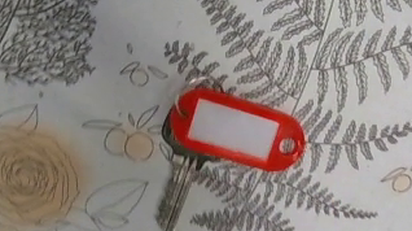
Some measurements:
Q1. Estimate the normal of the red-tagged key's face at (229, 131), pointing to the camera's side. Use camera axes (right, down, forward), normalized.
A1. (0.13, 0.13, -0.98)

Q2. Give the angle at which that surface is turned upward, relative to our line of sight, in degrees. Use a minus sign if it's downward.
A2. -9

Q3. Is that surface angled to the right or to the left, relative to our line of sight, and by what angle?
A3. Right by 10°

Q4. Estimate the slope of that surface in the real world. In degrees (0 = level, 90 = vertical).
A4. 10°

